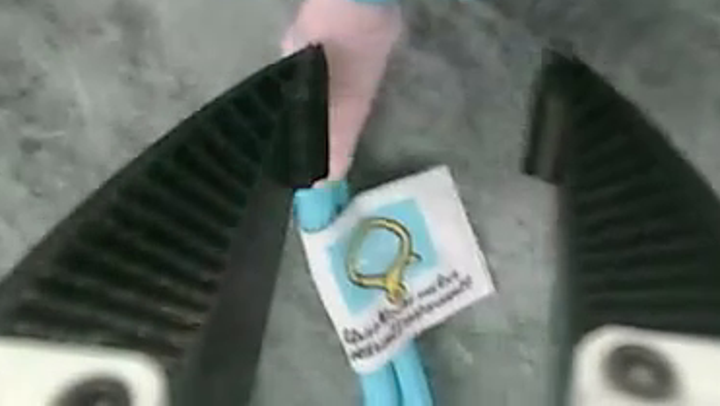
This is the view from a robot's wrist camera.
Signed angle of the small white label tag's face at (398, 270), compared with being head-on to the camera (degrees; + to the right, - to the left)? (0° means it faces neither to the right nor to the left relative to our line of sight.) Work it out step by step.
Normal (right, down, forward): x=-0.01, y=0.47, z=-0.88
Result: 2
